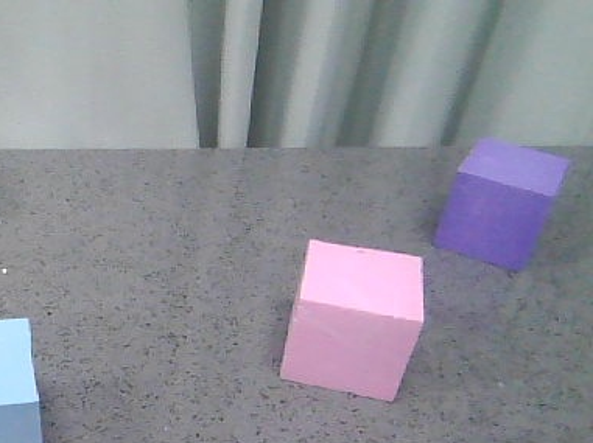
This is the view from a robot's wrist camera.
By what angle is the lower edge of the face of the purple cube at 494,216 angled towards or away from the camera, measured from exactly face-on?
26° away from the camera.

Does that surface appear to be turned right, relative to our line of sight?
No.

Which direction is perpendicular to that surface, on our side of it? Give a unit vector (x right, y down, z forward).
(-0.40, 0.44, -0.81)

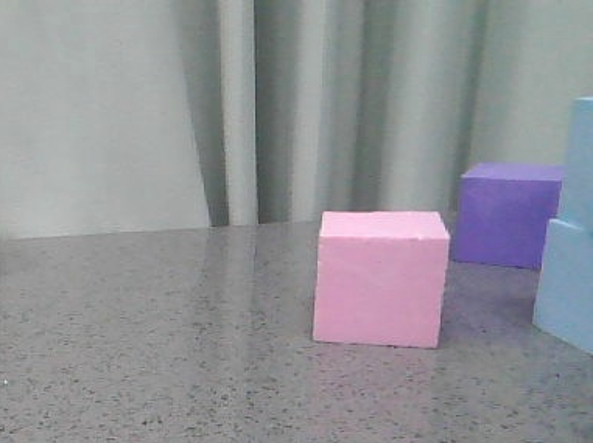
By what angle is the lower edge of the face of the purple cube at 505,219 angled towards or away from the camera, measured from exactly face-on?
12° away from the camera.

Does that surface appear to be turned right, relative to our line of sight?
No.

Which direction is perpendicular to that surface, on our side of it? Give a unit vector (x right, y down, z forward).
(-0.37, 0.20, -0.91)

